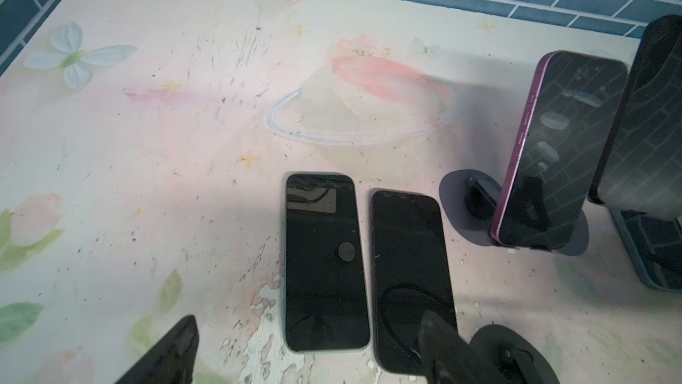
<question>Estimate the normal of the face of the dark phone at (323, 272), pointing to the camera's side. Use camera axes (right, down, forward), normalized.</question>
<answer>[0.23, -0.39, -0.89]</answer>
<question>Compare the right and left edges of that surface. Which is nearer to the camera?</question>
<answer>Left</answer>
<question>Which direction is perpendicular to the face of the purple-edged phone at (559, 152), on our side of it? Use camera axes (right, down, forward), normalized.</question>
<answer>[0.18, 0.26, -0.95]</answer>
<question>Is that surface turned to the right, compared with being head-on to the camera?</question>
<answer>Yes</answer>
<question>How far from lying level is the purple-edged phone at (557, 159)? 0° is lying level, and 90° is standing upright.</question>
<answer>40 degrees</answer>
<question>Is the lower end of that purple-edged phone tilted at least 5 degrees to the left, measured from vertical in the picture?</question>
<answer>Yes</answer>
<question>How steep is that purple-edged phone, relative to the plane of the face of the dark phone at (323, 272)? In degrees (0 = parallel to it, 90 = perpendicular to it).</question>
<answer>38 degrees</answer>
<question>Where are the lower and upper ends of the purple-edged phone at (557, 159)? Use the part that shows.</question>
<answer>(528, 254) and (593, 49)</answer>
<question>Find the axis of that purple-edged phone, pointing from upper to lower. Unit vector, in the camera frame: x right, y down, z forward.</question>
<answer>[-0.16, 0.96, 0.23]</answer>
